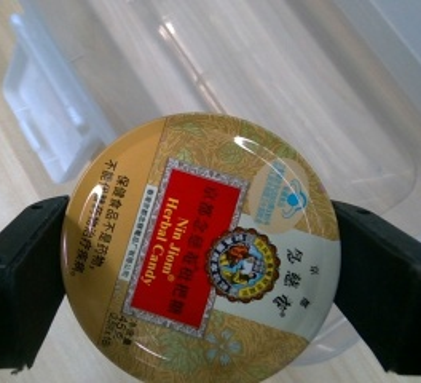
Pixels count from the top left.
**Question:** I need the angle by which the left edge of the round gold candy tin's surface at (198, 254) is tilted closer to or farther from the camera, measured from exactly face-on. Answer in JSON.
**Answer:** {"direction": "closer", "degrees": 4}

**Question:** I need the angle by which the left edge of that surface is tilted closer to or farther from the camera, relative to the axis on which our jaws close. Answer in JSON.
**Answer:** {"direction": "farther", "degrees": 3}

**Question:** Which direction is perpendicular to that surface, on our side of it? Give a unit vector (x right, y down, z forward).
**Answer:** [0.11, -0.06, -0.99]

